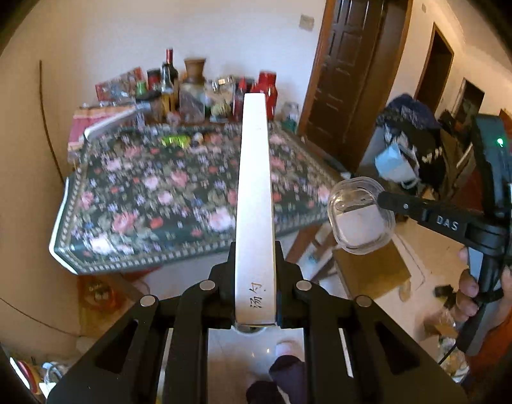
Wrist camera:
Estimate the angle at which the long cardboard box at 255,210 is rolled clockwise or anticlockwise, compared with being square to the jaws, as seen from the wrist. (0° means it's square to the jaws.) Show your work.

Ends: upper 256,92; lower 255,327
Axis, lower to upper (right, down, forward): [0.01, -0.90, 0.44]
Fingers: [-0.01, -0.28, 0.96]
Result: 0 deg.

